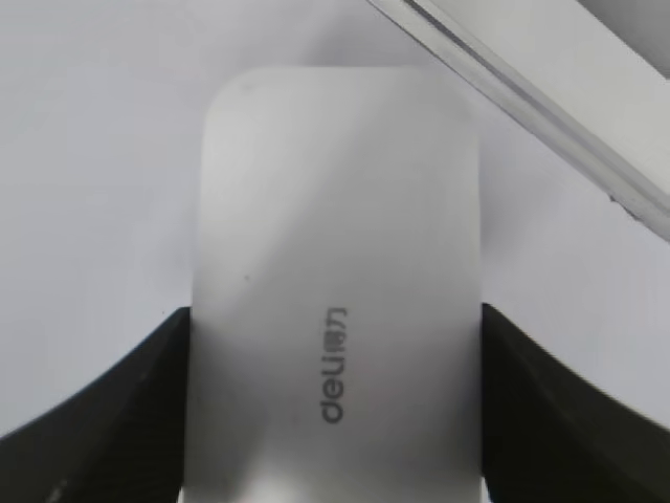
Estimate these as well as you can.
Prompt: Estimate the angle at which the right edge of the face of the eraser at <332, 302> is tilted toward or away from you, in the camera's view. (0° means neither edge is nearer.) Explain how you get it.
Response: Normal (right, down, forward): [-0.01, -0.09, -1.00]
Result: 1 degree toward me.

